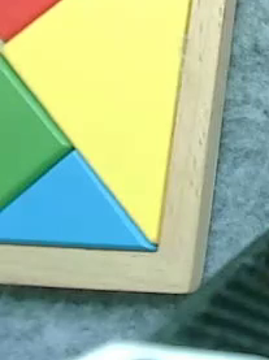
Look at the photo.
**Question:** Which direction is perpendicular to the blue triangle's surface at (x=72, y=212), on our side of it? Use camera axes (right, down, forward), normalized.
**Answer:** x=-0.45, y=-0.02, z=-0.89

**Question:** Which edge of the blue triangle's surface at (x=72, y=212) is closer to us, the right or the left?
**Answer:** The right edge.

